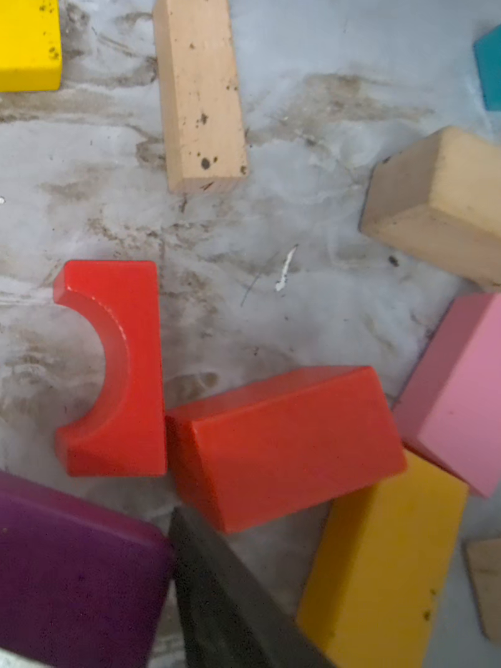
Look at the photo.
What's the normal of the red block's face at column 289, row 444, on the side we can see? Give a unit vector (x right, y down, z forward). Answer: (0.50, -0.10, -0.86)
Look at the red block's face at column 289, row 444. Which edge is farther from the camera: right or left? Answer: the right edge
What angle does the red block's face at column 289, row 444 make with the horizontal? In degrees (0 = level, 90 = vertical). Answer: 1°
